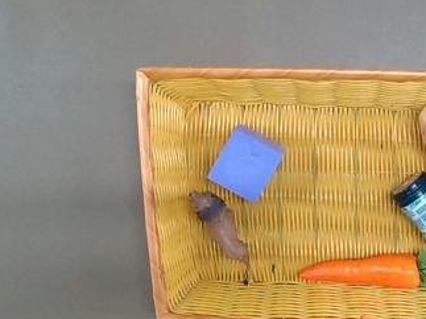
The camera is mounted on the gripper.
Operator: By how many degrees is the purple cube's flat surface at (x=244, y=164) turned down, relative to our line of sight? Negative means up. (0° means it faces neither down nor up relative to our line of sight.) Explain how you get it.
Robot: Normal (right, down, forward): (-0.16, 0.13, -0.98)
Result: 8
